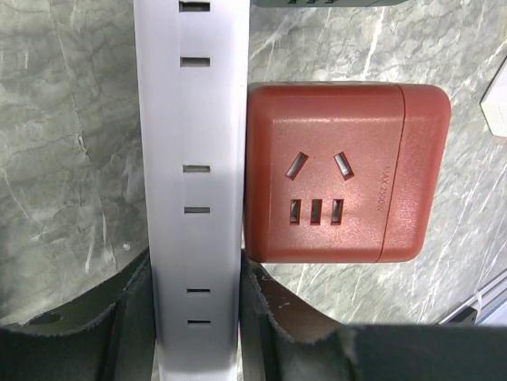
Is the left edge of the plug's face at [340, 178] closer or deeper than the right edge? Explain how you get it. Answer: Normal (right, down, forward): [0.11, 0.28, -0.95]
Result: Closer
